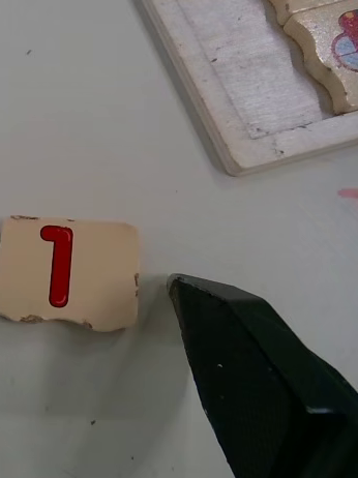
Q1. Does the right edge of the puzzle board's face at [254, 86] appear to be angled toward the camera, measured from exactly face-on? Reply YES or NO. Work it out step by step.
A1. Normal (right, down, forward): (0.30, -0.30, -0.91)
Result: NO

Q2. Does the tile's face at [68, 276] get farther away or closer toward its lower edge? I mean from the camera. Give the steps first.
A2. Normal (right, down, forward): (0.32, -0.29, -0.90)
Result: closer

